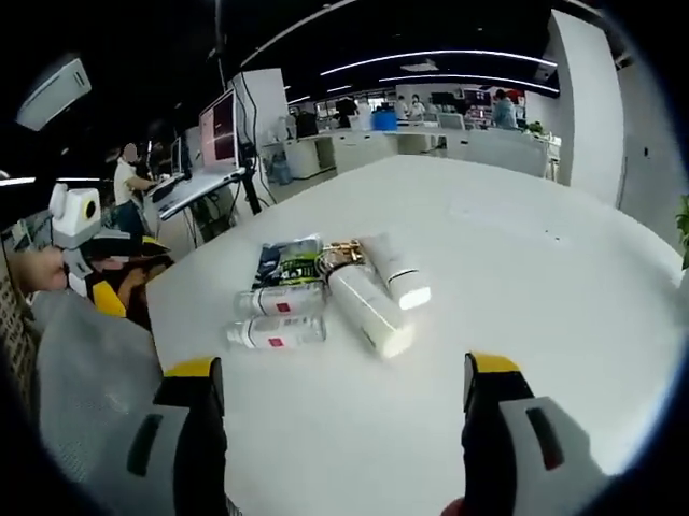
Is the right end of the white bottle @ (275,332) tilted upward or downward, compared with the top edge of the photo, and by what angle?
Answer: 2° upward
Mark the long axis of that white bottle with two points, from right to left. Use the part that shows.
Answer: (324,329) and (226,333)
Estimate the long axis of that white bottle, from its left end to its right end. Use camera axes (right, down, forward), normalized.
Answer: x=0.99, y=-0.13, z=-0.05
